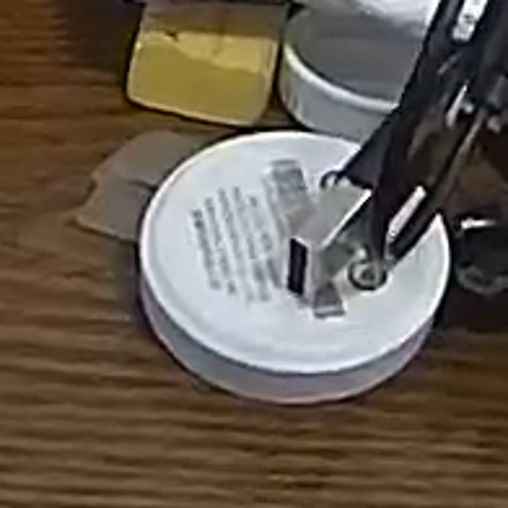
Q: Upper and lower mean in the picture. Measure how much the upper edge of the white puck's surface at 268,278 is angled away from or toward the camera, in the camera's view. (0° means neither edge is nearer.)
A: away from the camera by 36°
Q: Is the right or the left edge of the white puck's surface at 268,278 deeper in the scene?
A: the right edge
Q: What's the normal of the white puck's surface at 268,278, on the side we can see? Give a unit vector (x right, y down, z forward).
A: [0.11, -0.59, -0.80]
